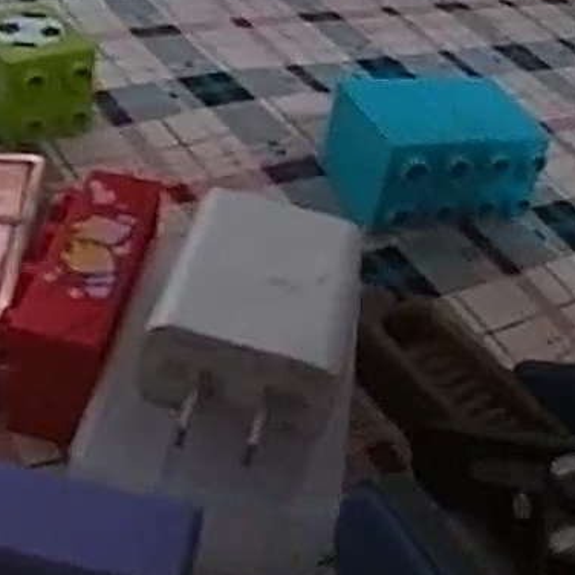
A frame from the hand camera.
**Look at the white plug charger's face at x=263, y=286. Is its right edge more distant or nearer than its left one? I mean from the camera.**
More distant

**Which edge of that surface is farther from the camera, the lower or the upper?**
The upper edge

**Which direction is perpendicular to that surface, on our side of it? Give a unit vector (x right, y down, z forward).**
[0.20, -0.76, -0.61]

